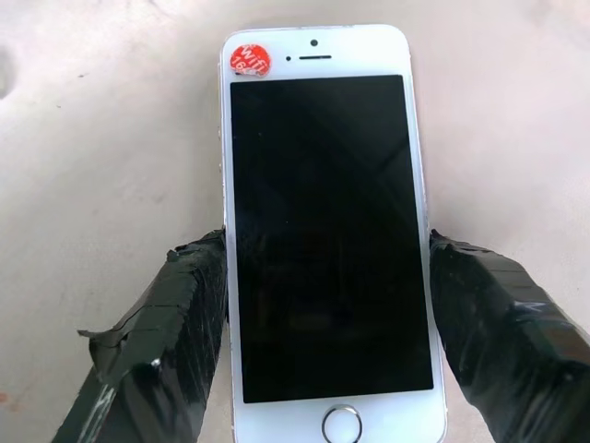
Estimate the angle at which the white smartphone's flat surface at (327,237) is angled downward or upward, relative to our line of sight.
7° up
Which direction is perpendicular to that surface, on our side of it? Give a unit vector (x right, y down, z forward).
[0.03, -0.16, -0.99]
